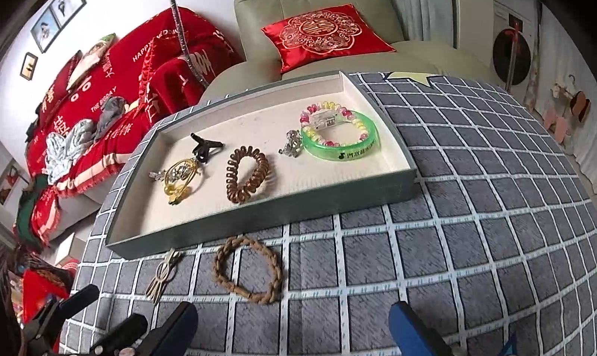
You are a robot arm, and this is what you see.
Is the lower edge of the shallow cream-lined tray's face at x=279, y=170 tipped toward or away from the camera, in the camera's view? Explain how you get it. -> Normal (right, down, forward): [-0.20, -0.68, -0.70]
Result: toward
